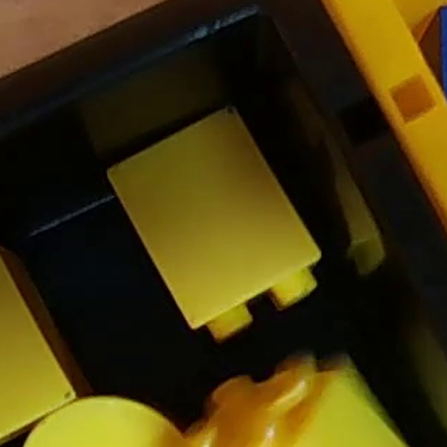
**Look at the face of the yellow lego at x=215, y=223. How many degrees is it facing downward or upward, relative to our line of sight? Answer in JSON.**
{"direction": "up", "degrees": 7}

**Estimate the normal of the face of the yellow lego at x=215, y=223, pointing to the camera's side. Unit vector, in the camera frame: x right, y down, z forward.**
(-0.02, -0.12, -0.99)

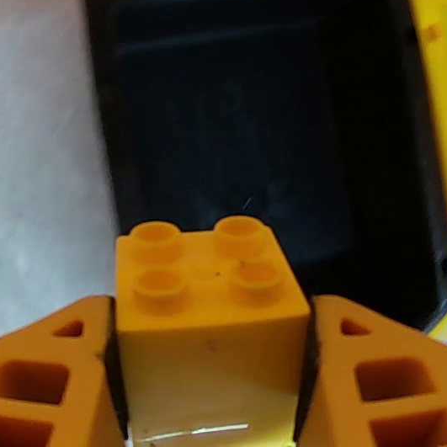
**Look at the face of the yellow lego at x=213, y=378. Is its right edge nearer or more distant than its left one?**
more distant

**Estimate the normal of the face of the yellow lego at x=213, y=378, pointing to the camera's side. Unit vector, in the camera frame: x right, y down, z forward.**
(0.13, 0.43, -0.89)

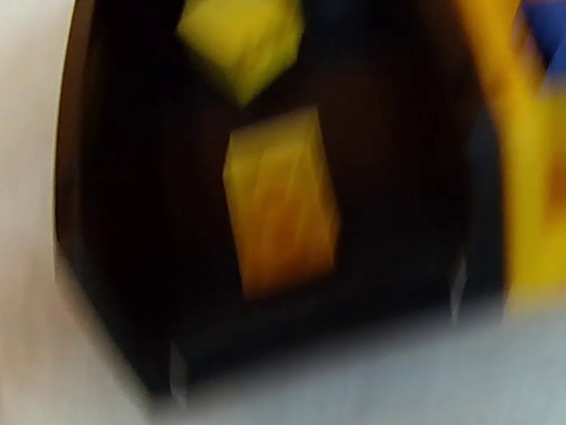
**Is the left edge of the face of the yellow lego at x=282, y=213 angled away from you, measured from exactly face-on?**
yes

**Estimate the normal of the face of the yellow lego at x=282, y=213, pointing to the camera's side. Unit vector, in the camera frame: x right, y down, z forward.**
(-0.17, -0.31, -0.93)

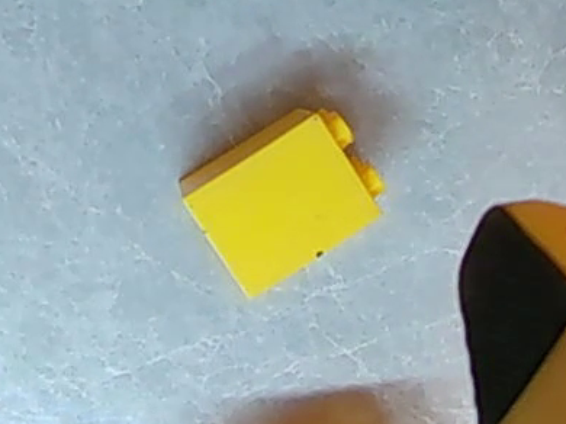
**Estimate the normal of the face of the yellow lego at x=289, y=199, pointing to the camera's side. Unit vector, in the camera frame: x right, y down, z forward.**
(0.12, 0.17, -0.98)

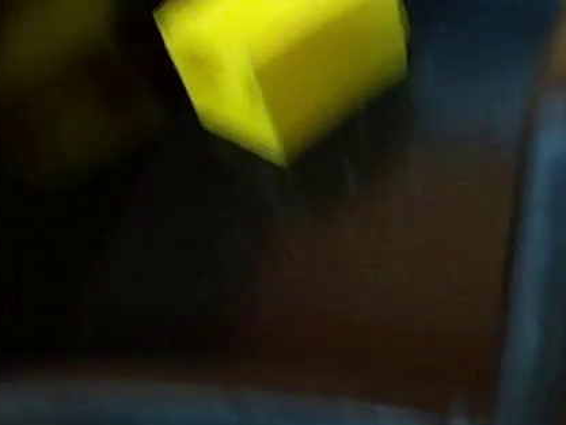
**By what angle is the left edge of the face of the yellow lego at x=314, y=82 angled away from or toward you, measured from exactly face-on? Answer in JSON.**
{"direction": "toward", "degrees": 43}

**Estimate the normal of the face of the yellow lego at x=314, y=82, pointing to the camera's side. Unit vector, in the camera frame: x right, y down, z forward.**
(0.64, 0.41, -0.65)

